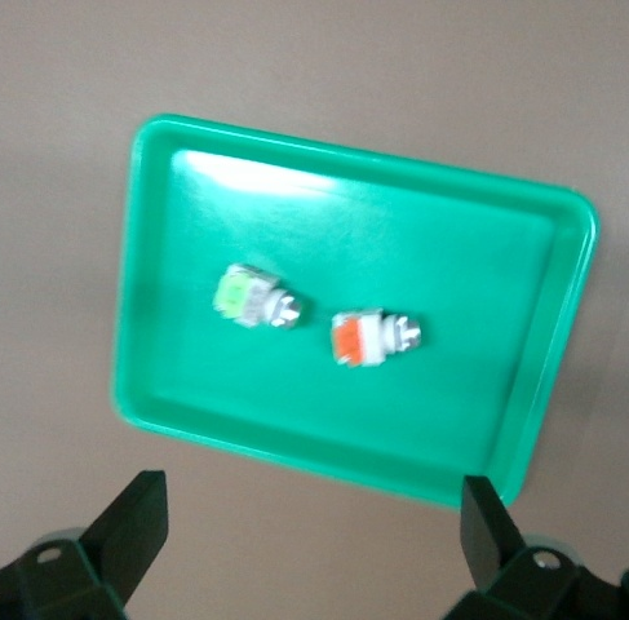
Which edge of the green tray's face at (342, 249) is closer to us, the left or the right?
Right
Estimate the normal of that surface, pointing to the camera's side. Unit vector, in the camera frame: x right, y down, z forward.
(-0.20, 0.21, -0.96)
